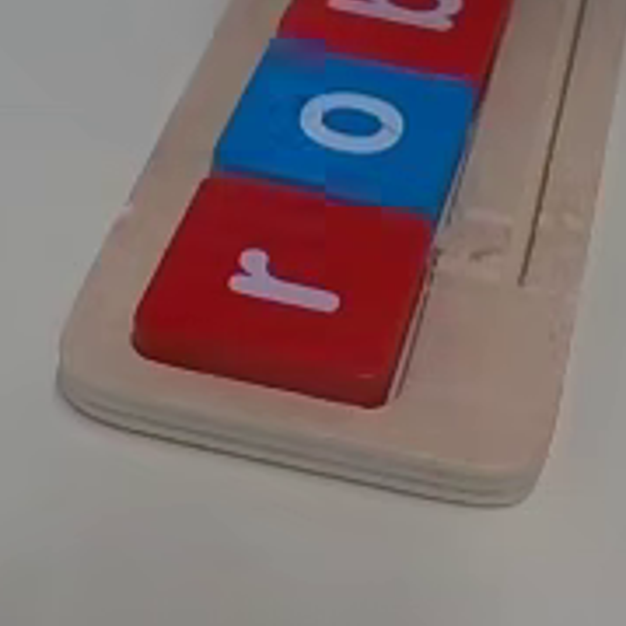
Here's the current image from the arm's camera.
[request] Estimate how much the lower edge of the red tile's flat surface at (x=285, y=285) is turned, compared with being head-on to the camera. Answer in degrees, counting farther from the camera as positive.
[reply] -47
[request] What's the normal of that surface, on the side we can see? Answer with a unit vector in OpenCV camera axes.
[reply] (0.06, -0.72, -0.70)
